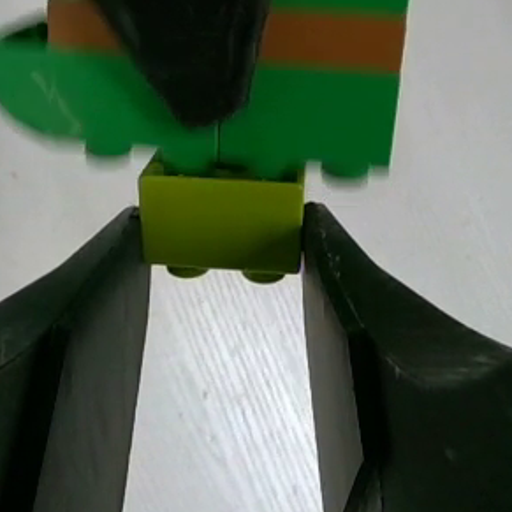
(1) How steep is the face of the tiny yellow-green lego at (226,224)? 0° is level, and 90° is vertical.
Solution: 47°
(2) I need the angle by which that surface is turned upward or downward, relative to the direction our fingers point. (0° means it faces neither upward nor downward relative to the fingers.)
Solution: 23° up
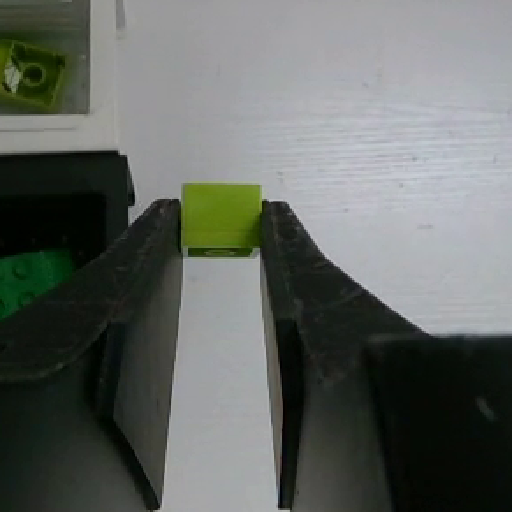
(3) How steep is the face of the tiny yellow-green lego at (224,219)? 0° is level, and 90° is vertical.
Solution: 11°
